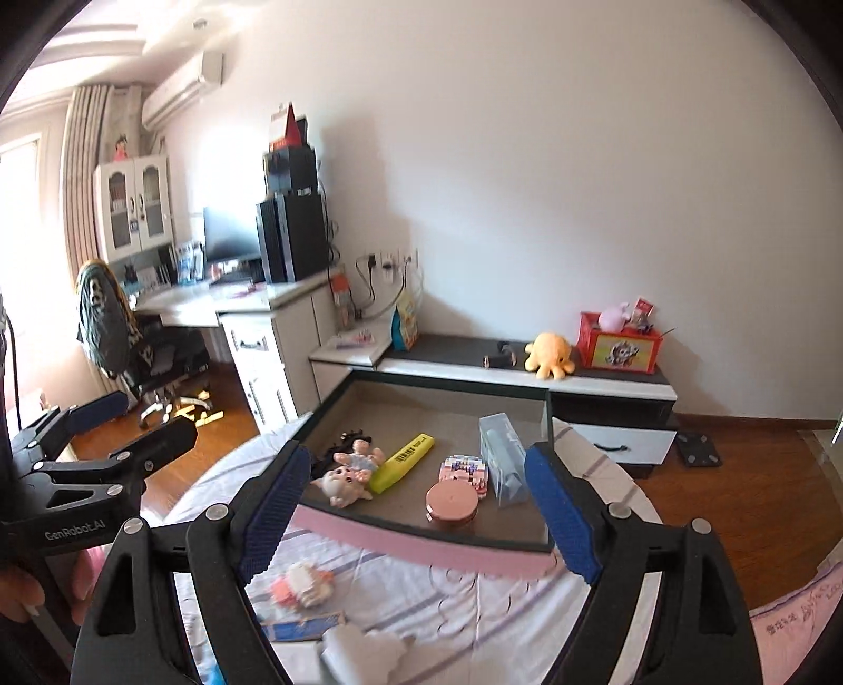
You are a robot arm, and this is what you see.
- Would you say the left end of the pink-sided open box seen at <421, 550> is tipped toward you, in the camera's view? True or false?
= False.
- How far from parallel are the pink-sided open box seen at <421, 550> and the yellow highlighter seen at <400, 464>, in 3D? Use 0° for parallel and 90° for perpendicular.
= 71 deg.
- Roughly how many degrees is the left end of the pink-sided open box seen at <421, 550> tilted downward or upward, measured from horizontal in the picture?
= 12 deg upward.
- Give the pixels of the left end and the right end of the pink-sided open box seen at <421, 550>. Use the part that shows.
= <293, 513> and <553, 567>
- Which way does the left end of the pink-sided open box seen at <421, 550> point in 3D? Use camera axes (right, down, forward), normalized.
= x=-0.96, y=-0.06, z=0.27
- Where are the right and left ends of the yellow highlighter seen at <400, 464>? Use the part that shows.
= <431, 436> and <368, 491>
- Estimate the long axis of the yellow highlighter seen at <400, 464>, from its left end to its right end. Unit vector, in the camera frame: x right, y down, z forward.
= x=0.58, y=-0.31, z=0.75
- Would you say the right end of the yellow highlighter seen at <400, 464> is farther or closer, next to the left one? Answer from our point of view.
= Farther.
